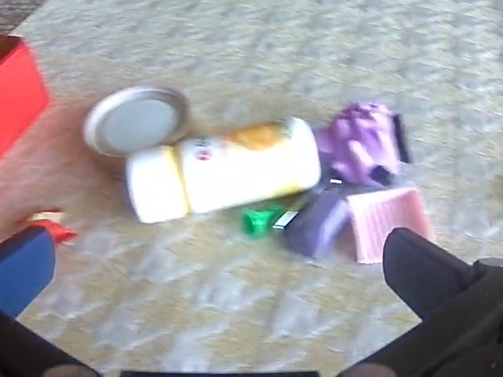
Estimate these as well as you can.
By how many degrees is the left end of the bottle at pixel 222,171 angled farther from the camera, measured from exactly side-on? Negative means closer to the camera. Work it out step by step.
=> Ends: left 128,193; right 317,148
Axis, right to left (right, down, forward): [-0.97, 0.24, -0.04]
Result: 0
